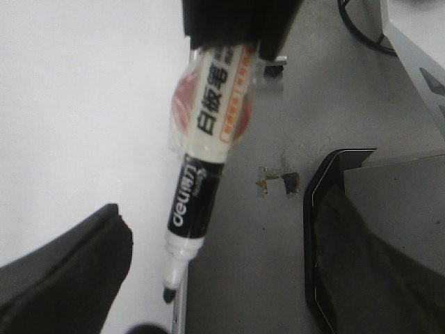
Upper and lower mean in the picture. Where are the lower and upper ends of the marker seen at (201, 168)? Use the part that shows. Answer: (167, 302) and (234, 41)
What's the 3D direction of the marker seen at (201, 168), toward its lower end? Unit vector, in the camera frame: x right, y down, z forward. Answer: [-0.25, 0.95, 0.19]
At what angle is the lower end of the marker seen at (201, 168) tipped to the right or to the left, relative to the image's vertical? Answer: To the left by 14°.
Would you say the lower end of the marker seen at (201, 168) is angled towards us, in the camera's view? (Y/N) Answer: N
